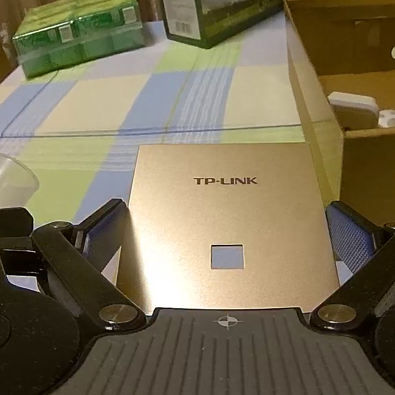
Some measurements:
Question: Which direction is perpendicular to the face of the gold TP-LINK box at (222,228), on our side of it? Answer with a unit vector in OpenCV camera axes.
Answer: (-0.04, -0.55, -0.83)

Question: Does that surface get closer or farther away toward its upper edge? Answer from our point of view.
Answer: Farther away.

